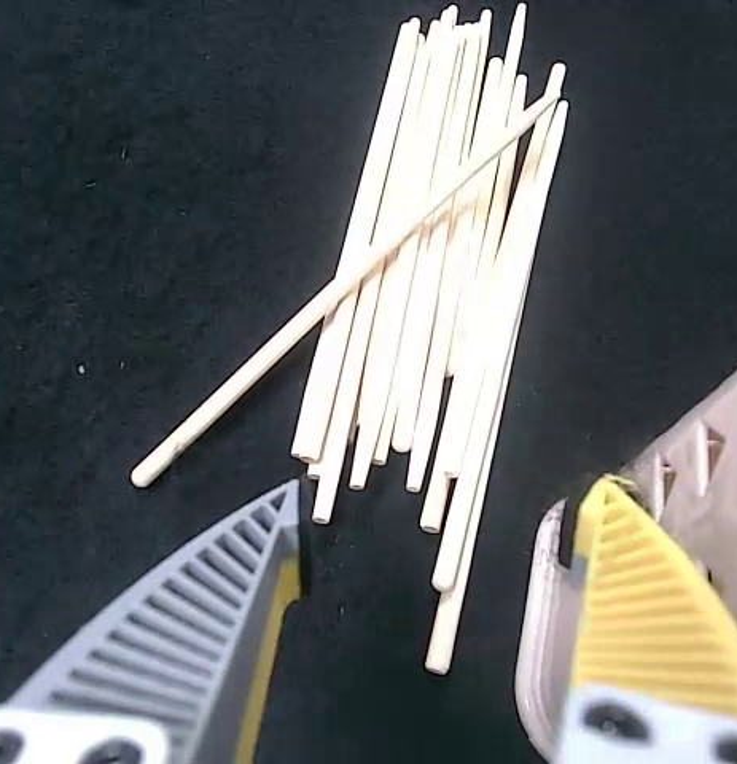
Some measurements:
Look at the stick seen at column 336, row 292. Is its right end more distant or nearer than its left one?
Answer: more distant
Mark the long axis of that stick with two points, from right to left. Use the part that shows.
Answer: column 552, row 94 and column 131, row 481
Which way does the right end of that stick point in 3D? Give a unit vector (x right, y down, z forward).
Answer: (0.65, -0.66, 0.38)
